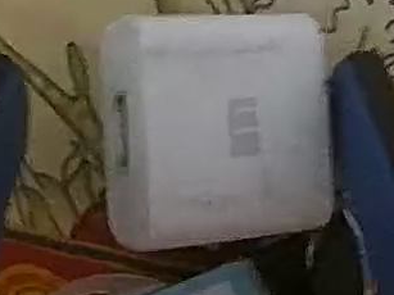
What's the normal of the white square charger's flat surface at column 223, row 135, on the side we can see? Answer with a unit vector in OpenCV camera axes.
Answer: x=0.04, y=0.06, z=-1.00
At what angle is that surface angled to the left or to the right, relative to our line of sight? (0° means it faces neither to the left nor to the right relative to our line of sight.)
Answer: To the right by 4 degrees
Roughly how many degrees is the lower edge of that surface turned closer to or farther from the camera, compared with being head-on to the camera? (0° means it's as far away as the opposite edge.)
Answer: Farther from the camera by 3 degrees
